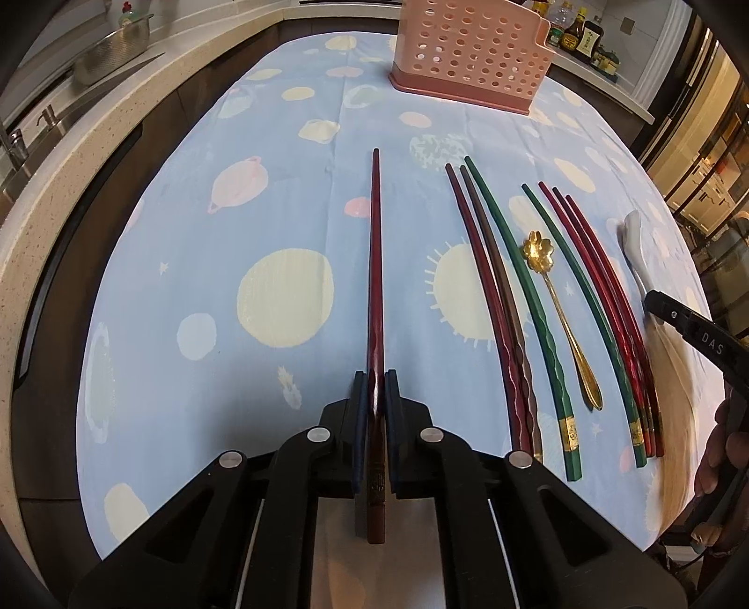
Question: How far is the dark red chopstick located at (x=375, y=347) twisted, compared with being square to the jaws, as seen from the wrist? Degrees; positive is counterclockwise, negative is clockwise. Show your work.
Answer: Ends: upper (x=375, y=148); lower (x=376, y=543)
Axis, lower to upper (right, down, forward): x=0.00, y=-0.89, z=0.46
Fingers: x=-0.01, y=-0.27, z=0.96
Result: 0

